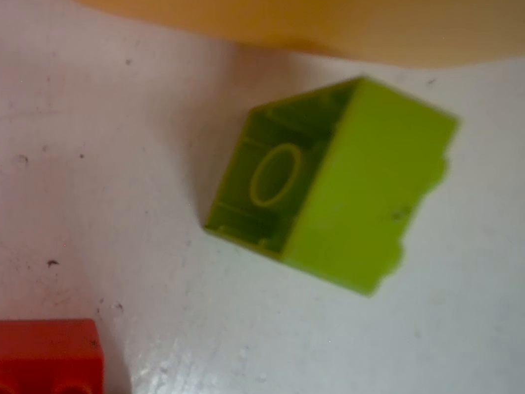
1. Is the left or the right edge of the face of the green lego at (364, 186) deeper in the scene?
Right.
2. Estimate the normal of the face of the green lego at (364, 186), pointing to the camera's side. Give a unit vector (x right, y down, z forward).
(0.51, 0.09, -0.85)
